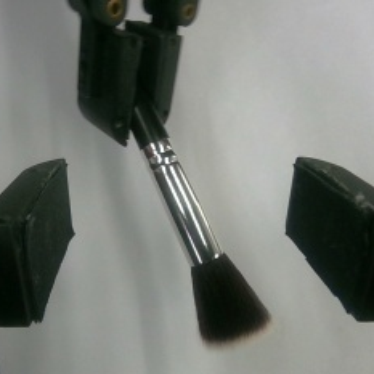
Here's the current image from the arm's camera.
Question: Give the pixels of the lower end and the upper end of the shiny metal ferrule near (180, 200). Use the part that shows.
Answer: (208, 260) and (153, 142)

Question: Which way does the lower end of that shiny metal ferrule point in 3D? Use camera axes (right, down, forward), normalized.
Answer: x=0.42, y=0.90, z=-0.04

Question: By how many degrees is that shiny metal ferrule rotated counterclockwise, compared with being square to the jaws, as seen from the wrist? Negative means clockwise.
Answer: 27

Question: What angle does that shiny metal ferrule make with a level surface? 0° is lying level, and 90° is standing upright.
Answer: 2°.

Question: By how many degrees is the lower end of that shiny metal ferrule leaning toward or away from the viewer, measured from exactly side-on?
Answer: Toward by 1°.

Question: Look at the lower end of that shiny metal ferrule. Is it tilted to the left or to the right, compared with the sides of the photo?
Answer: Right.

